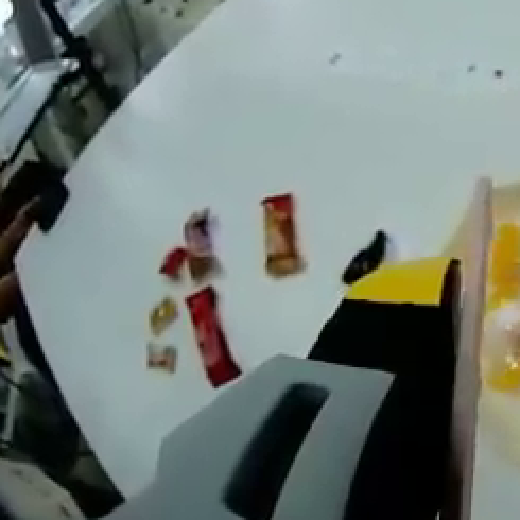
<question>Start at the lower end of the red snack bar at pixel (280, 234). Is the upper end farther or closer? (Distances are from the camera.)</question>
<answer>Farther</answer>
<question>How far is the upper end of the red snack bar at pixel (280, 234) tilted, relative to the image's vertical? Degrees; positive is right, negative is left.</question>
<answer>-5</answer>
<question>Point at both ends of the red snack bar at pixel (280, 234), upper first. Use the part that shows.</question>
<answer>(277, 193) and (284, 275)</answer>
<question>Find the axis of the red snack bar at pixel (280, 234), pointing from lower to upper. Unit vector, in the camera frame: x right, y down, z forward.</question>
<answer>(-0.01, -0.85, 0.52)</answer>
